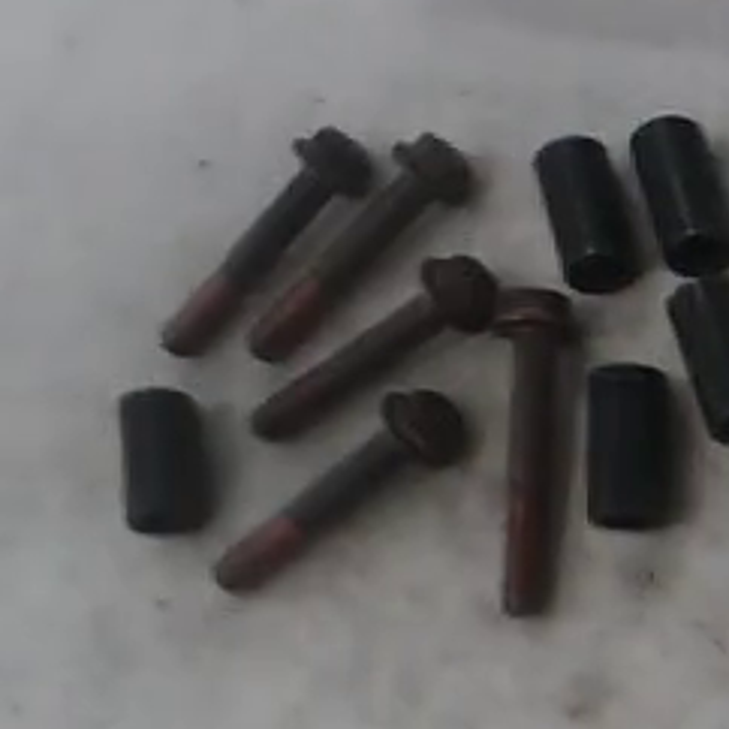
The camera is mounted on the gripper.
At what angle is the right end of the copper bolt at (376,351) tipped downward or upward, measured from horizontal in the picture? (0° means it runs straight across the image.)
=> 34° upward
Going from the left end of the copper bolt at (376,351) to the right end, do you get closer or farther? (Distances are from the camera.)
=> closer
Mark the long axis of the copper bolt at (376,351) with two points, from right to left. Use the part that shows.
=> (491,273) and (255,433)
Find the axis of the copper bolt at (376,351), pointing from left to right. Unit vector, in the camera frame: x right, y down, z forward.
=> x=0.66, y=-0.49, z=-0.57
